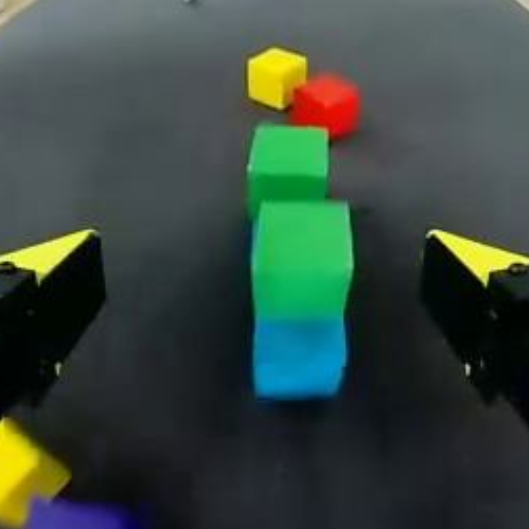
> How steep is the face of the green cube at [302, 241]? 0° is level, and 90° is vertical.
3 degrees
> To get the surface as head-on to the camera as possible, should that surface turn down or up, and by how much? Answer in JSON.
{"turn": "down", "degrees": 45}
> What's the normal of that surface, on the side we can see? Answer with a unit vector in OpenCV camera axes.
(-0.03, -0.67, -0.74)
